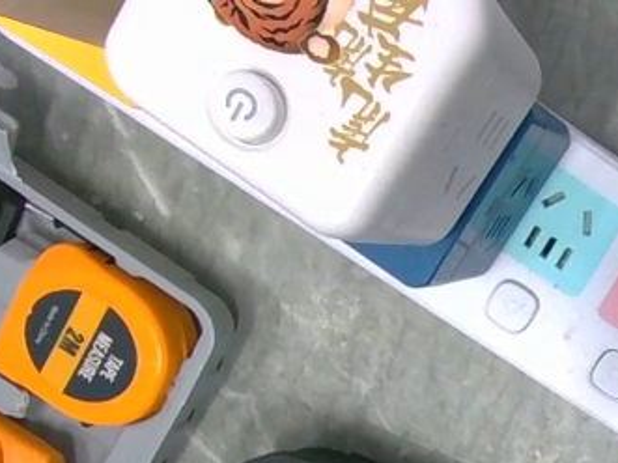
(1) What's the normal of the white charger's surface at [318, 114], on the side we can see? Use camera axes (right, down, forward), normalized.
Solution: [-0.42, 0.01, -0.91]
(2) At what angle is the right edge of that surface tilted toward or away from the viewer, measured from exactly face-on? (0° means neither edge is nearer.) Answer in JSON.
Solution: {"direction": "toward", "degrees": 24}
